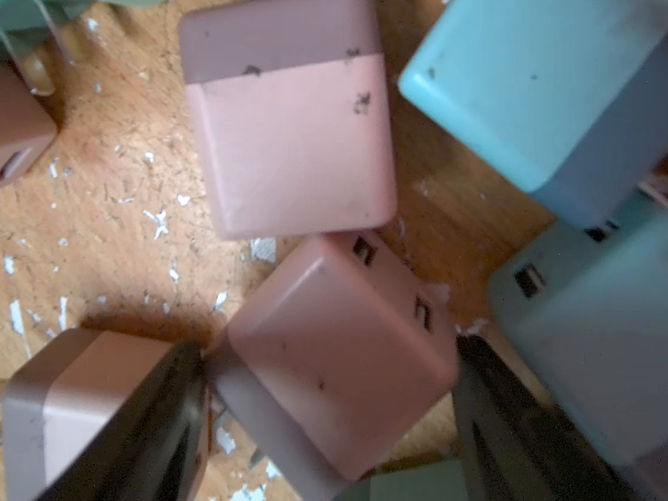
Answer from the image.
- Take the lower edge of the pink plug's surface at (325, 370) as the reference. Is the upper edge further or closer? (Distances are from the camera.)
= closer
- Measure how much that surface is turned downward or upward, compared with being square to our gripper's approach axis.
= up by 21°
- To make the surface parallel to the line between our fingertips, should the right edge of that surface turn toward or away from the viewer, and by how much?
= turn it away from the viewer by 6°
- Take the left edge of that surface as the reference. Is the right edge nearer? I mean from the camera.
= yes
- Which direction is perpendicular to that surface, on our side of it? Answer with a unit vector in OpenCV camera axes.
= x=-0.10, y=0.37, z=-0.93
